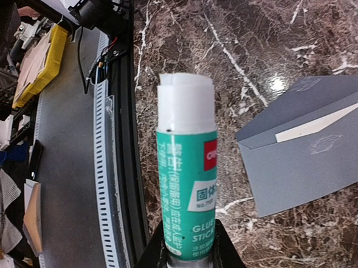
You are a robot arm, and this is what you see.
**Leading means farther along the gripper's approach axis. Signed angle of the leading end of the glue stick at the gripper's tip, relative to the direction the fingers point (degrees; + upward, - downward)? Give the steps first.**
Ends: upper (185,72); lower (190,267)
Axis, lower to upper (right, down, forward): [-0.03, -0.98, -0.18]
Fingers: [0.05, -0.48, 0.88]
Result: 72

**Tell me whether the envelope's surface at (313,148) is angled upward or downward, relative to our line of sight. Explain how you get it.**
Normal (right, down, forward): [-0.48, -0.21, -0.85]
Result: up

